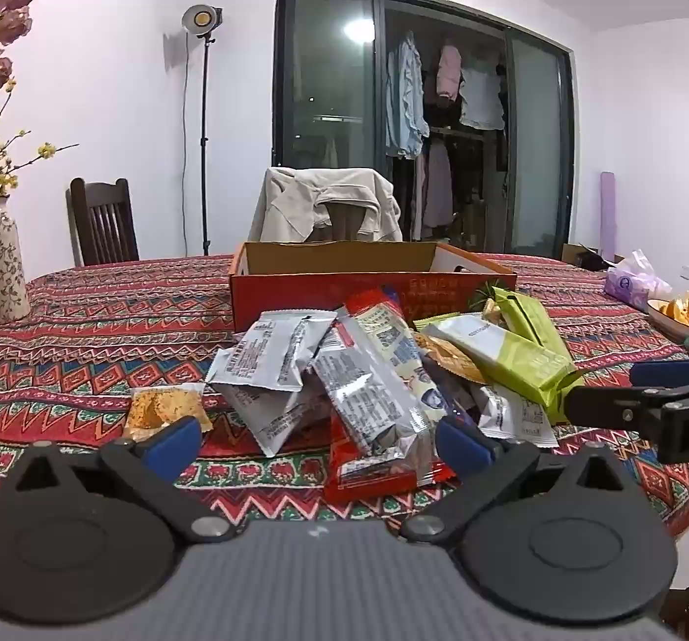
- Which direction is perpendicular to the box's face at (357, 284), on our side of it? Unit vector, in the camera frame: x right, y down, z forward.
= x=0.21, y=0.40, z=-0.89
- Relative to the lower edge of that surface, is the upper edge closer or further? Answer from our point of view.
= Closer.
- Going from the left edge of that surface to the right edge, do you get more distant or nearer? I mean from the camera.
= More distant.
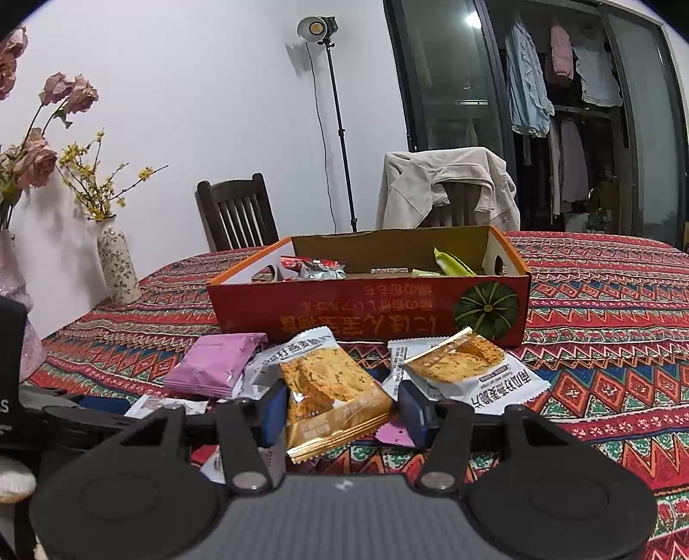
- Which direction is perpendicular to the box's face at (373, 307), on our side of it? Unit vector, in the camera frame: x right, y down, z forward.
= x=-0.27, y=0.40, z=-0.88
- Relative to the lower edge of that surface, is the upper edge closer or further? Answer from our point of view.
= Closer.
